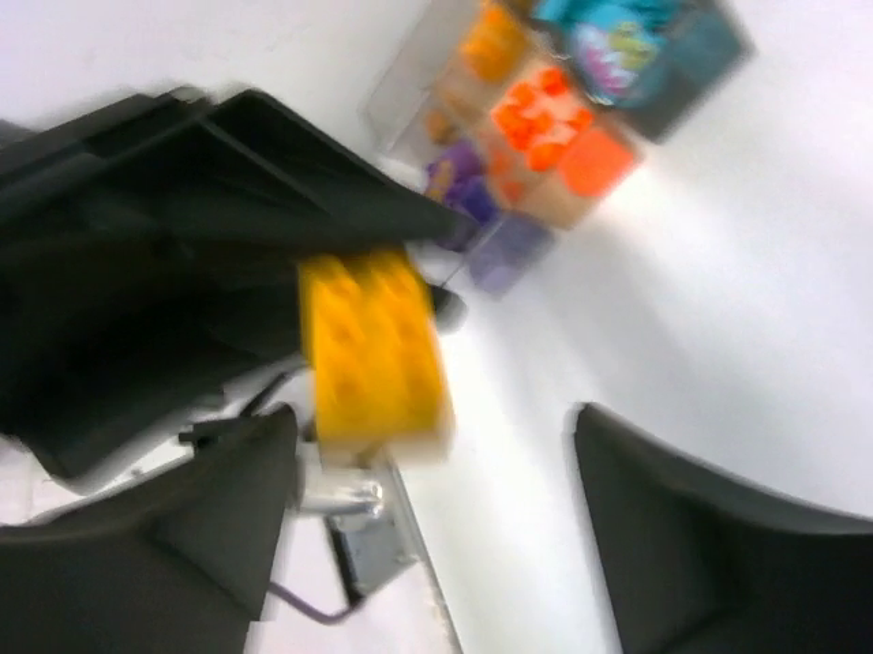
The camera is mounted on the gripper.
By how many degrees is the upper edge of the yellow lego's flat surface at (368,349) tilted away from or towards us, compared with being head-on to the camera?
28° away from us
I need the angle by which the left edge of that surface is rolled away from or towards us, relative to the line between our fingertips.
0°
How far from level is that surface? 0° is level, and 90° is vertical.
49°
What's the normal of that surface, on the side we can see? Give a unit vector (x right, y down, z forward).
x=-0.01, y=-0.51, z=-0.86
